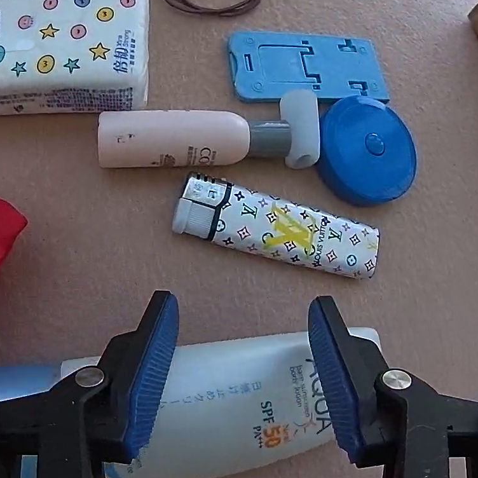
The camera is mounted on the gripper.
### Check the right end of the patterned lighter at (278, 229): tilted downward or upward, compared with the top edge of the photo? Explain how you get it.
Ends: right (379, 257); left (178, 201)
Result: downward

